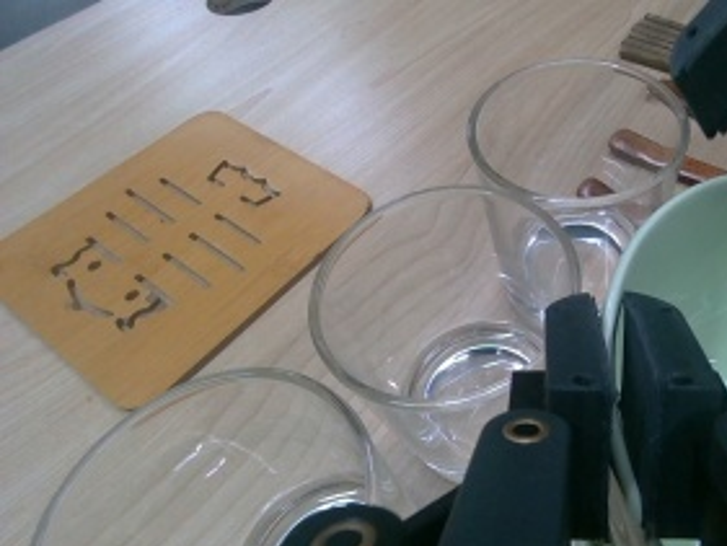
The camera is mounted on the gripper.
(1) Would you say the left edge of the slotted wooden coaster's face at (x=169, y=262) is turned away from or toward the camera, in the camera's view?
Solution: Away from the camera
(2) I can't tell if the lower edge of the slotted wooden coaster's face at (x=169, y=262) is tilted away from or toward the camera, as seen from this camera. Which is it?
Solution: Toward the camera
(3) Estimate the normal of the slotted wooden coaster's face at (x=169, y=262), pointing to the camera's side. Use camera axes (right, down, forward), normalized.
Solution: x=-0.29, y=-0.59, z=-0.75
